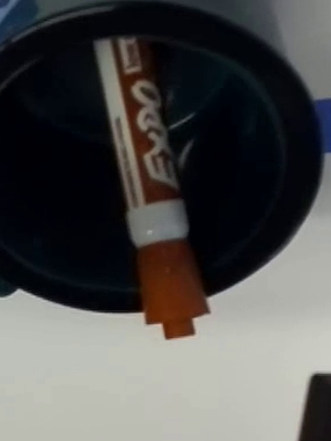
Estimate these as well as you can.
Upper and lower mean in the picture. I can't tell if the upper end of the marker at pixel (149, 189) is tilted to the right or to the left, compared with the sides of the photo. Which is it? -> To the left
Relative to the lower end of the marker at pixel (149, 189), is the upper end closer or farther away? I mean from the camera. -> Farther away
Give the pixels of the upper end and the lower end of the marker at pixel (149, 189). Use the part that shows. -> (118, 34) and (179, 339)
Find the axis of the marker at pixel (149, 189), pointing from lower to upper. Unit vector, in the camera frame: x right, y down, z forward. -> [-0.20, -0.97, 0.12]
